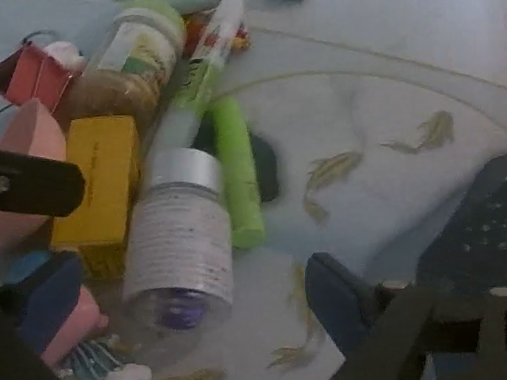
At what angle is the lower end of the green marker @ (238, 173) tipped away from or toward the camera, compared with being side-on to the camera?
38 degrees toward.

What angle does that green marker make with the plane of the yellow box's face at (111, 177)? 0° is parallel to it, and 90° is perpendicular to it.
1 degree.

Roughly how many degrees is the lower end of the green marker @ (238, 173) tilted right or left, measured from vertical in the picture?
10 degrees right.

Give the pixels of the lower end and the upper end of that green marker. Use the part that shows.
(252, 248) and (224, 98)

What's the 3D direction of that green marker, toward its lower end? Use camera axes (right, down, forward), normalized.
[0.16, 0.80, -0.57]

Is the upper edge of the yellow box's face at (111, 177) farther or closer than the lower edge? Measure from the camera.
Farther.

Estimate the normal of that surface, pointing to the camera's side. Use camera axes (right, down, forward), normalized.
[0.06, -0.60, -0.80]

